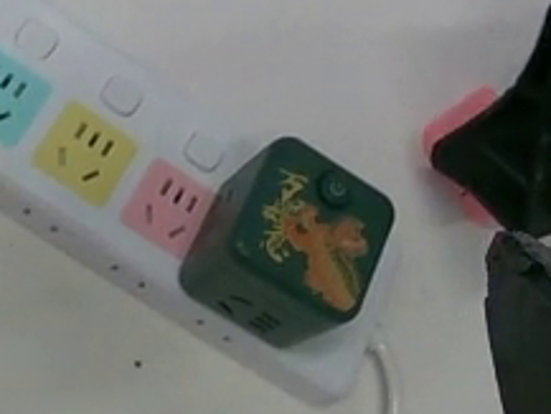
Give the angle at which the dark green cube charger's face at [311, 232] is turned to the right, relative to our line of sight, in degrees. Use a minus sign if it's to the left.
28
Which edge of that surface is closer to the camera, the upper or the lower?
The lower edge
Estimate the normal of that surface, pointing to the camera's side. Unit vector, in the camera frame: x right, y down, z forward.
x=0.42, y=-0.30, z=-0.86
